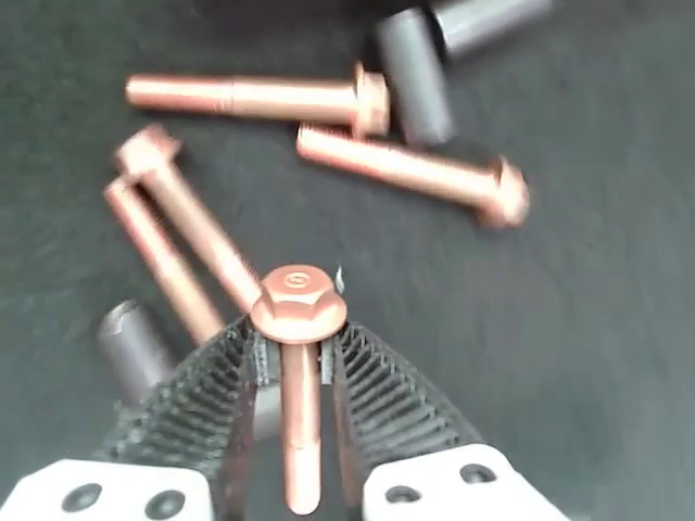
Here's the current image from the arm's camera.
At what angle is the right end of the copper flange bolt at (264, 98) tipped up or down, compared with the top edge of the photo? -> Down by 3 deg
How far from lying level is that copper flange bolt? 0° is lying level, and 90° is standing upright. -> 1 deg
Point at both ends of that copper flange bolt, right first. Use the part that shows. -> (390, 105) and (125, 90)
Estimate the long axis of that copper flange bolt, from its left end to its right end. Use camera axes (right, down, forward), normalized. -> (0.99, 0.02, 0.10)
